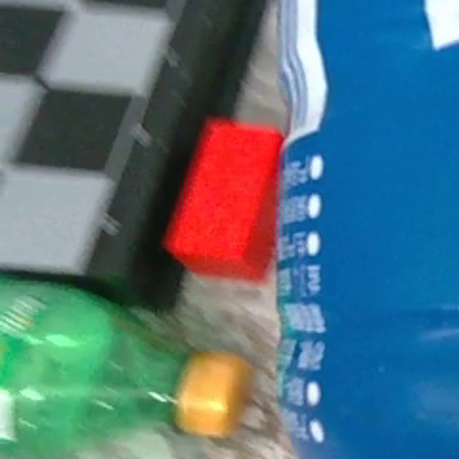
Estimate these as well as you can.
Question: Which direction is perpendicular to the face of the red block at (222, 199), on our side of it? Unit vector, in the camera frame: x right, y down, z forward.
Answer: x=-0.27, y=-0.40, z=-0.87

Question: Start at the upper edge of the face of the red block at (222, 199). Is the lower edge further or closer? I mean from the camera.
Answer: closer

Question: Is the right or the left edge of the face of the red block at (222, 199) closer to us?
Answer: the right edge

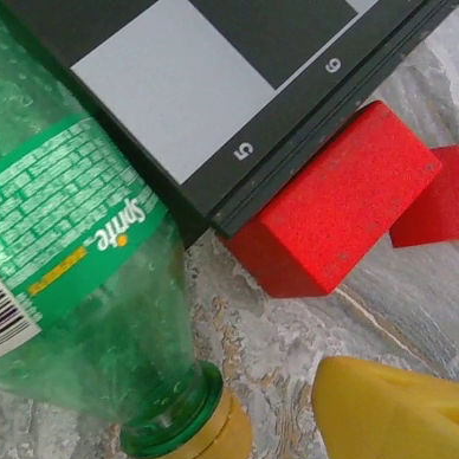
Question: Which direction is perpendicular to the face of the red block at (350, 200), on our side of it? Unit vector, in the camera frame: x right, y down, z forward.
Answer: x=0.44, y=-0.13, z=-0.89

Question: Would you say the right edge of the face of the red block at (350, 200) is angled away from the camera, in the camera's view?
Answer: yes

